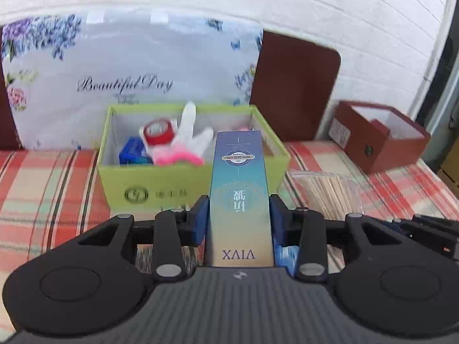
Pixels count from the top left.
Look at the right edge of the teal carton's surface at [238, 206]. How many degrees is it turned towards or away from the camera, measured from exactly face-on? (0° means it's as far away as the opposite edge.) 2° towards.
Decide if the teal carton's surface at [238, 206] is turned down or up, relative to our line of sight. Up.
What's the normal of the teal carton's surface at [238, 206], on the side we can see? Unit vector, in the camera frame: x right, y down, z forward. x=-0.06, y=-0.66, z=-0.75
